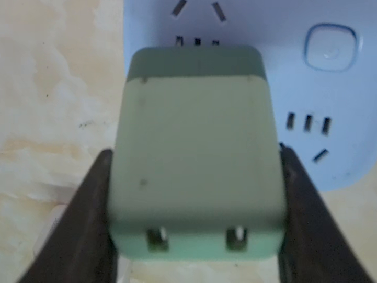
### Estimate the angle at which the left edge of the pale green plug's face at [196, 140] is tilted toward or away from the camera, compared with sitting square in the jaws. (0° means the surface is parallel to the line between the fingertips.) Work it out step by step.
Normal (right, down, forward): (-0.07, -0.55, -0.83)
Line between the fingertips: (1.00, 0.00, -0.01)
Result: 3° away

